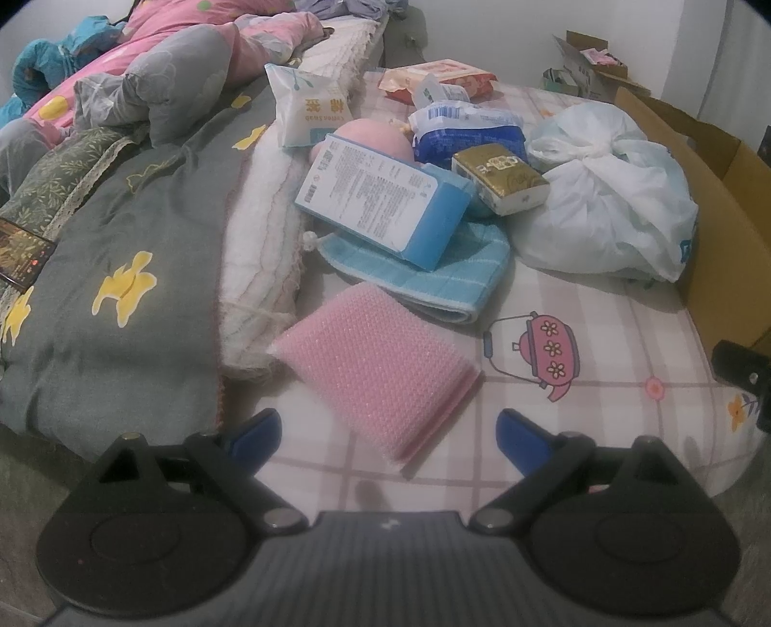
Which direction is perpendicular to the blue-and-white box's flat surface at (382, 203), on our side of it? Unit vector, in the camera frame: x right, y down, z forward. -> x=-0.29, y=0.10, z=-0.95
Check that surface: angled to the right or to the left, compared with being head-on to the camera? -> Left
